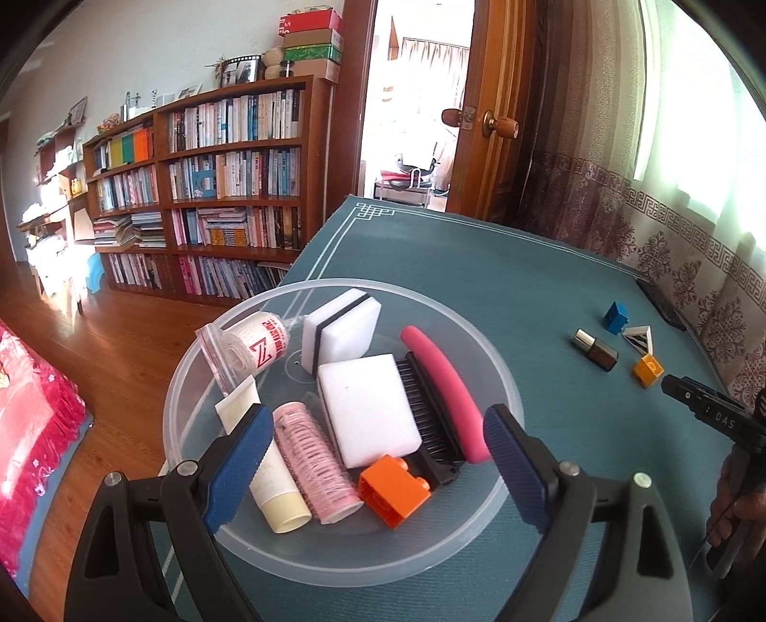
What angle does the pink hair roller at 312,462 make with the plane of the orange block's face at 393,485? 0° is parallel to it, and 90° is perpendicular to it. 2 deg
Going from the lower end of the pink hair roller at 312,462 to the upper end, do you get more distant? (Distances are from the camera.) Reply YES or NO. YES
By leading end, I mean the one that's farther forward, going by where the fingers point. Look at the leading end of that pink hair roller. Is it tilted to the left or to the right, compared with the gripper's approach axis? to the left
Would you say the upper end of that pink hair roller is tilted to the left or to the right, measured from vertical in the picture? to the left
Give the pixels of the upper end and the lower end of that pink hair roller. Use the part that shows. 284,404 and 342,519
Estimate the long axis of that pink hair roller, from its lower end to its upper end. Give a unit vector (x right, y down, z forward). [-0.51, -0.61, 0.61]
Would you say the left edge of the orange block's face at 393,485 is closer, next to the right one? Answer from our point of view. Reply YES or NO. YES
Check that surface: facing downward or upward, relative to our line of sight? upward
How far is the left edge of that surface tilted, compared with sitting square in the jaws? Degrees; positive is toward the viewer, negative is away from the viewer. 5
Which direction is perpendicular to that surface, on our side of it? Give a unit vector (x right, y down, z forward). [0.11, -0.77, -0.62]
